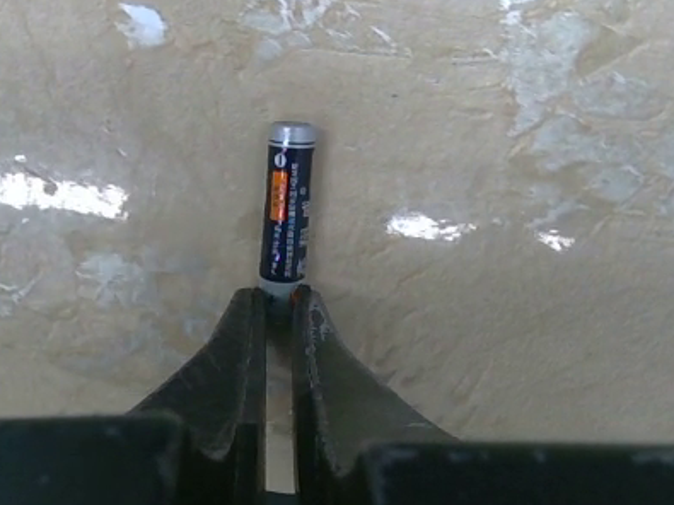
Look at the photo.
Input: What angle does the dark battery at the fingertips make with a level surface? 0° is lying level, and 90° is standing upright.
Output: 2 degrees
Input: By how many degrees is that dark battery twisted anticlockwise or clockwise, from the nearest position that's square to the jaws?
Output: clockwise by 4 degrees
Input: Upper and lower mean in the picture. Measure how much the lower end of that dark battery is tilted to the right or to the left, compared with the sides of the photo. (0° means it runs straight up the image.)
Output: left by 4 degrees
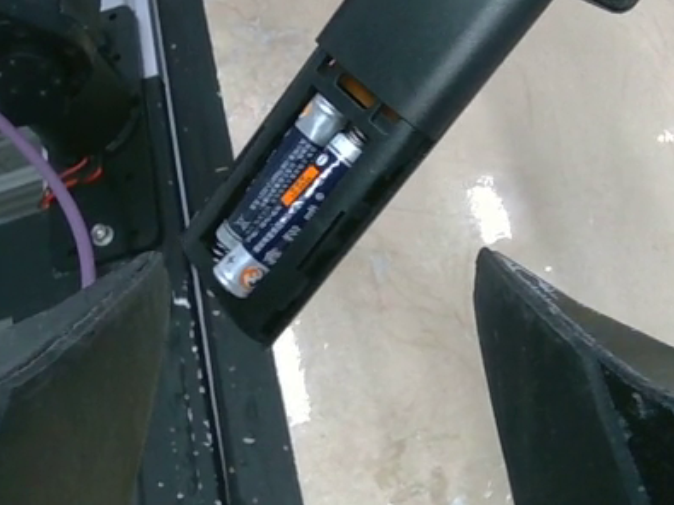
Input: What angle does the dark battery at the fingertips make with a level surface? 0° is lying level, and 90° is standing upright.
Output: 25 degrees
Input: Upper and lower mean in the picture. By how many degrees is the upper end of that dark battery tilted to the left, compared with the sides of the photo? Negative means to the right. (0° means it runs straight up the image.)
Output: -40
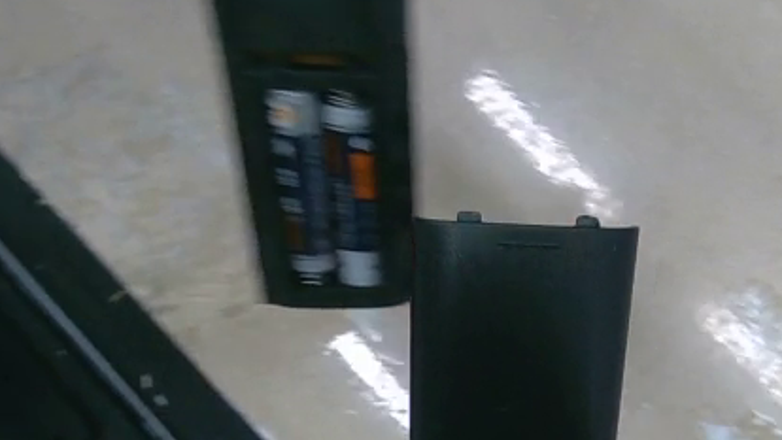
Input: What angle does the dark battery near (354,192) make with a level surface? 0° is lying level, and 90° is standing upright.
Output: 36 degrees
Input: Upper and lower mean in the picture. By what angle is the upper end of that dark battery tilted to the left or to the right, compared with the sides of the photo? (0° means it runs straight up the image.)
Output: left by 5 degrees
